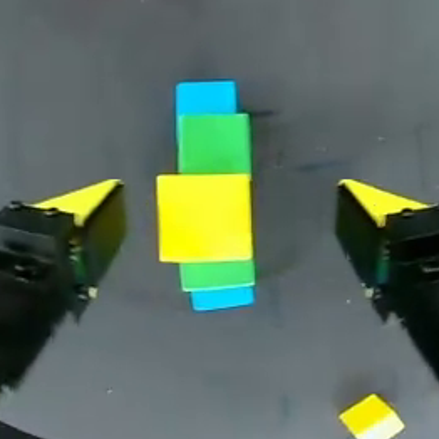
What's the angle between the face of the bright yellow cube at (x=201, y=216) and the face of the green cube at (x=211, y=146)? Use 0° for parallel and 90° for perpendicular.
1°
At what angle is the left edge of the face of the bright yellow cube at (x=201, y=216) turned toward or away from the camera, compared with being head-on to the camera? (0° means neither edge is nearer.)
toward by 2°
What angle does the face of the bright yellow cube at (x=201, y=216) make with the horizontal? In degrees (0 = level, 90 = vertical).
2°
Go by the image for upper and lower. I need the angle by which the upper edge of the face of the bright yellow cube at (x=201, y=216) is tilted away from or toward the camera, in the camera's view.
toward by 9°
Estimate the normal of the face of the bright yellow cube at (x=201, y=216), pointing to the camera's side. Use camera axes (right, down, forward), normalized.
(0.08, 0.17, -0.98)
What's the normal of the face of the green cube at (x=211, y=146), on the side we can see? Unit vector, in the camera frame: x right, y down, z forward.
(0.07, 0.15, -0.99)
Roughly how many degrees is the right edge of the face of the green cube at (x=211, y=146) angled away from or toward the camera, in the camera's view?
away by 3°
